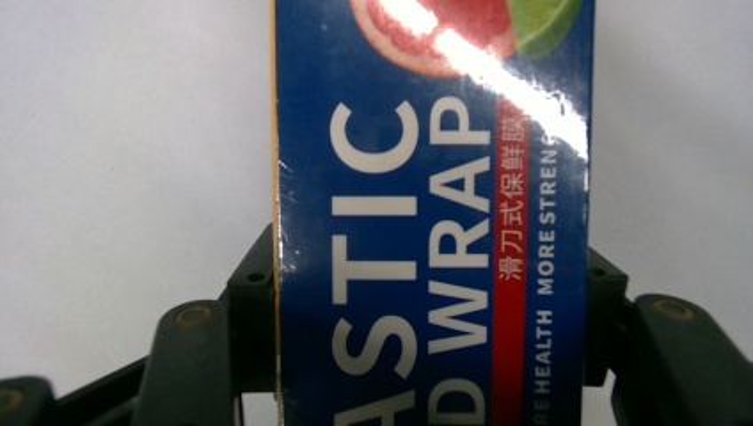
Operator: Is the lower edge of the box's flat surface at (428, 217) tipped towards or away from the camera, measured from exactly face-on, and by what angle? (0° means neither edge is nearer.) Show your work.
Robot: Normal (right, down, forward): x=-0.05, y=0.11, z=-0.99
Result: 7° away.
